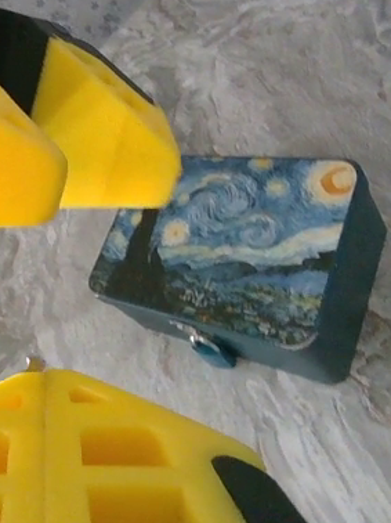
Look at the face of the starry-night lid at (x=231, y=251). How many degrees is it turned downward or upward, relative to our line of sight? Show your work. Normal (right, down, forward): [-0.43, -0.42, -0.80]
Result: Upward by 28 deg.
